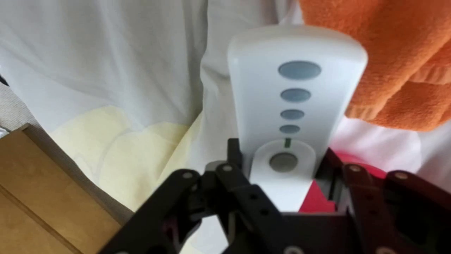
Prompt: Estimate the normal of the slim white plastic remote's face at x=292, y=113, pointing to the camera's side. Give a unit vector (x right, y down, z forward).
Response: (-0.09, 0.66, -0.75)

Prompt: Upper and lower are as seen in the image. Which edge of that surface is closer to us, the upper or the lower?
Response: the upper edge

